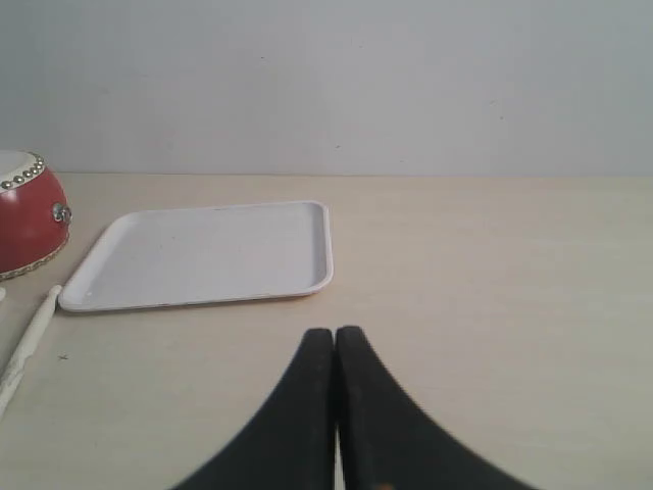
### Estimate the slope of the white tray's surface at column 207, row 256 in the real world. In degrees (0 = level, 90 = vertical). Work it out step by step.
Normal (right, down, forward): x=-0.06, y=-0.86, z=-0.51
Up: x=-0.06, y=-0.85, z=-0.52
Result: 0°

